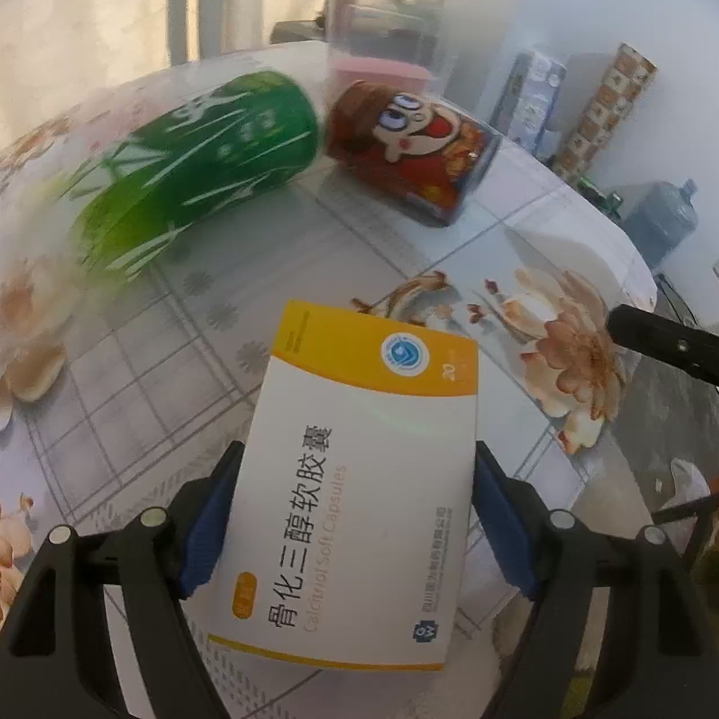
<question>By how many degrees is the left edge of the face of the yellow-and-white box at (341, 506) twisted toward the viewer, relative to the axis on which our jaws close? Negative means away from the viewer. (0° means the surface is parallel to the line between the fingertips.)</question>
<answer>5</answer>
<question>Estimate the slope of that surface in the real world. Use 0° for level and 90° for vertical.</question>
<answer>6°</answer>
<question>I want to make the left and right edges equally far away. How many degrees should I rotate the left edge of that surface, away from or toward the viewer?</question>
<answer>Turn it away from the viewer by 5°</answer>
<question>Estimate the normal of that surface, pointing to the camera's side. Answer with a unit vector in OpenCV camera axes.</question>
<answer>[0.13, -0.52, -0.84]</answer>
